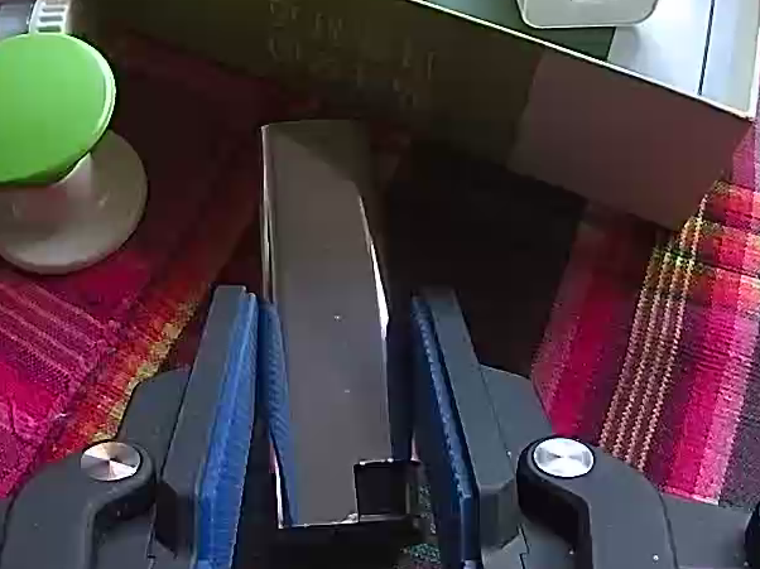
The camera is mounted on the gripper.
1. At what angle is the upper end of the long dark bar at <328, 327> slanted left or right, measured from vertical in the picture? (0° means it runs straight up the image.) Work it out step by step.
Ends: upper <311, 120>; lower <346, 534>
Result: 5° left.
